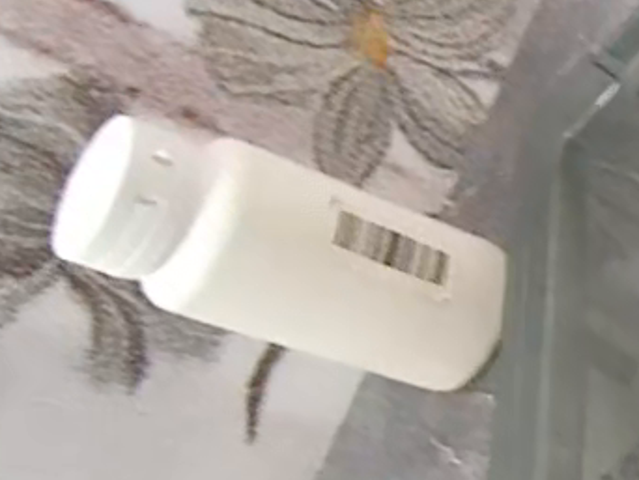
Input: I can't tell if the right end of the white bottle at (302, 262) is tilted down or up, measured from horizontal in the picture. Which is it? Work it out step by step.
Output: Ends: right (500, 335); left (68, 175)
Result: Down.
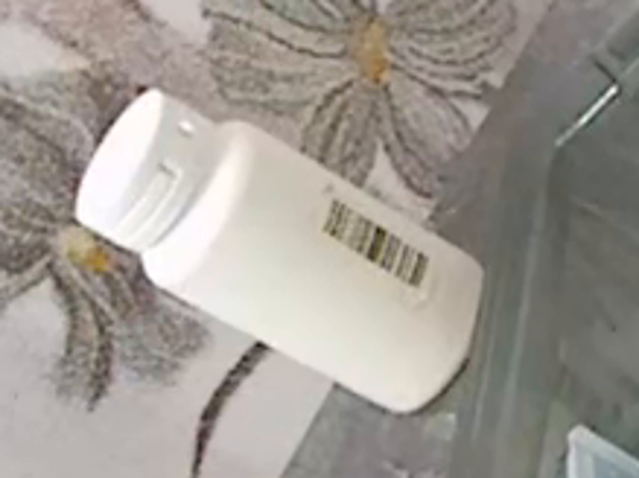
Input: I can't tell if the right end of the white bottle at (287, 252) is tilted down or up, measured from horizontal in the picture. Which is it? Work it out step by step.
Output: Ends: right (464, 356); left (98, 141)
Result: Down.
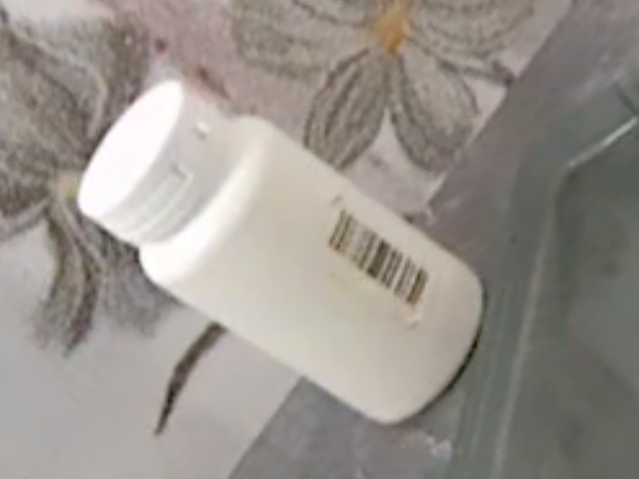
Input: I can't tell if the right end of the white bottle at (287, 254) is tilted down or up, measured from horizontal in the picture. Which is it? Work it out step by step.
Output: Ends: right (459, 369); left (107, 133)
Result: Down.
